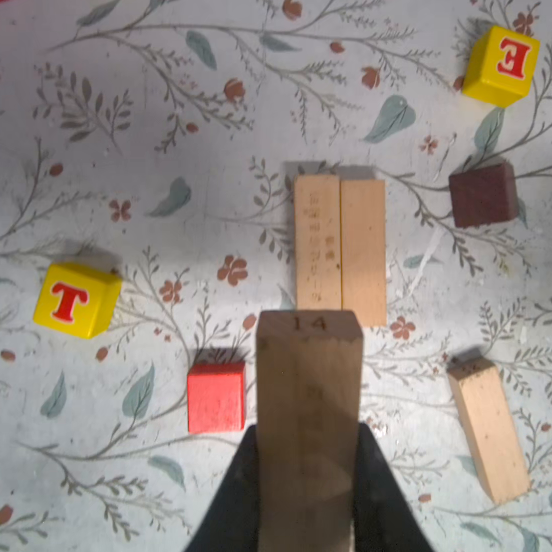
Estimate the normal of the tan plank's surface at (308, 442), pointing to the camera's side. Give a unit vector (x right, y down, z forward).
[-0.09, 0.27, -0.96]
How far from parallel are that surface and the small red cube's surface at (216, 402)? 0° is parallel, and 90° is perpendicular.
10 degrees.
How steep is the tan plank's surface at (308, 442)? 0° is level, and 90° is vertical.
10 degrees.
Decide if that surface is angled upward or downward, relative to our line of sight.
Down.
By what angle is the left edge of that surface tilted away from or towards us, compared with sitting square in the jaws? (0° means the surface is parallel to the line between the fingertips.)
Away by 1 degree.
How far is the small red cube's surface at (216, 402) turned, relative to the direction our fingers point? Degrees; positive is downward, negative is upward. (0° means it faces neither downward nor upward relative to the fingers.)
-24
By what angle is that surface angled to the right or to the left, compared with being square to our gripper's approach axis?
Right by 4 degrees.
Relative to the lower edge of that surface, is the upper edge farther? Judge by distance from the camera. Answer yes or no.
No.
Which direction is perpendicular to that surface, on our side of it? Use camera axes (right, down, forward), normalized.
[-0.01, 0.12, -0.99]
